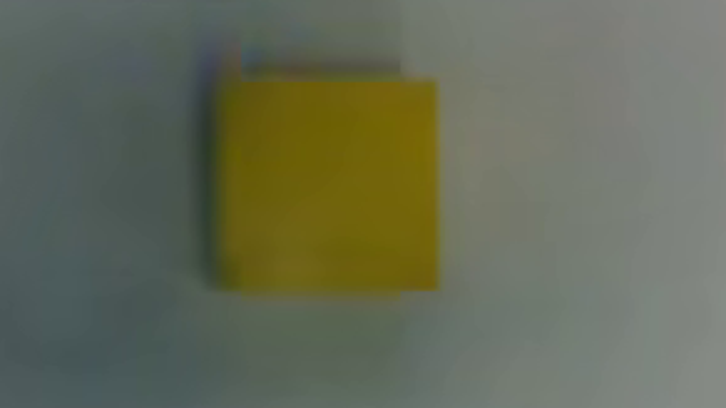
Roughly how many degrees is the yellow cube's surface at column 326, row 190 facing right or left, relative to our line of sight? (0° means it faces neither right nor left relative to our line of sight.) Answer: right by 5 degrees
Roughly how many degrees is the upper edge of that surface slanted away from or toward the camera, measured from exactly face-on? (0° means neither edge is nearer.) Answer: away by 3 degrees
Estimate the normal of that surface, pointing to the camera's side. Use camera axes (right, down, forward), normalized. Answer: [0.12, -0.04, -0.99]
